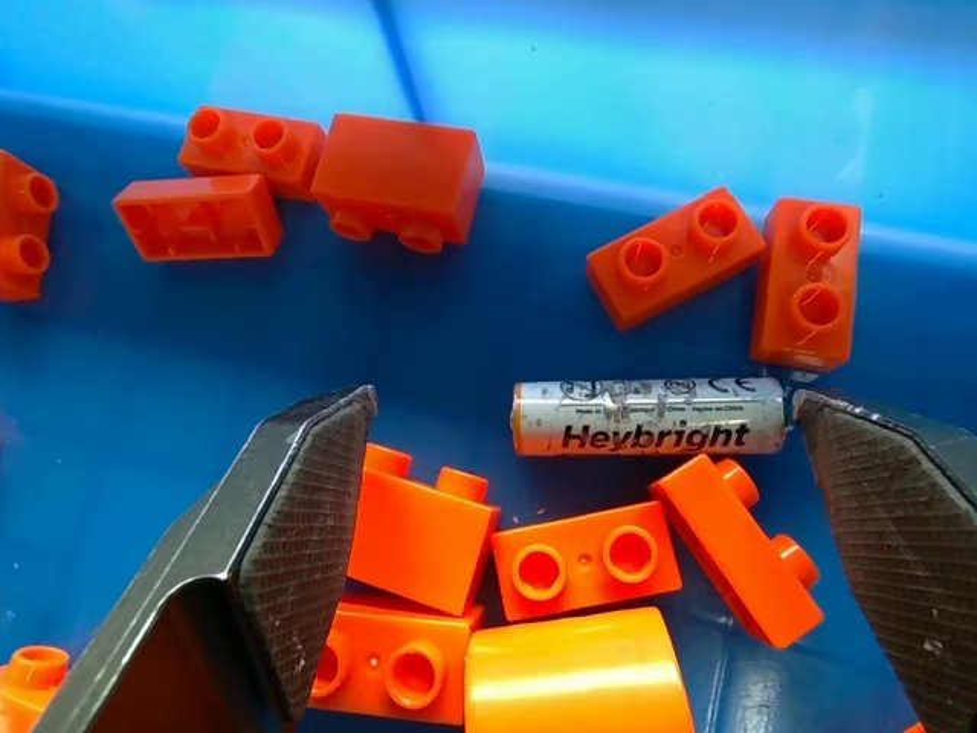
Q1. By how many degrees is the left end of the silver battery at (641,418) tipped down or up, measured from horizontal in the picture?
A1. 1° down.

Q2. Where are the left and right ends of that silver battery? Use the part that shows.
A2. (510,421) and (786,414)

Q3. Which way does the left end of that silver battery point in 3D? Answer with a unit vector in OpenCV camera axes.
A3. (-1.00, 0.03, 0.04)

